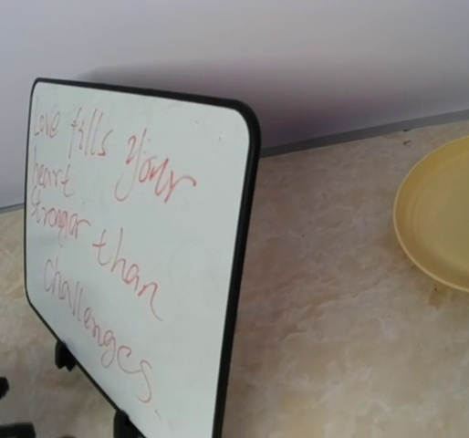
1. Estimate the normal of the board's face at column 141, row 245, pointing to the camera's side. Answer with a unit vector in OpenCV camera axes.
[-0.75, 0.07, -0.65]
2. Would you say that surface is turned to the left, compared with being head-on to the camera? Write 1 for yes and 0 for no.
1
